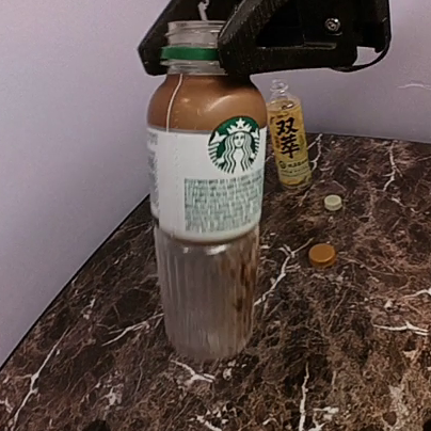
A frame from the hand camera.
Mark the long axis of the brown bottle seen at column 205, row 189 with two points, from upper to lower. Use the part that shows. column 203, row 21 and column 214, row 358
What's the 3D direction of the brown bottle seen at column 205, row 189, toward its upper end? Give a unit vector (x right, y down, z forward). [-0.03, -0.92, -0.40]
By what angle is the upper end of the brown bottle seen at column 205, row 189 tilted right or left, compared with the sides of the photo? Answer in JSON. {"direction": "left", "degrees": 2}
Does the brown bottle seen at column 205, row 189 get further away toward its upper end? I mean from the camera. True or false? False.
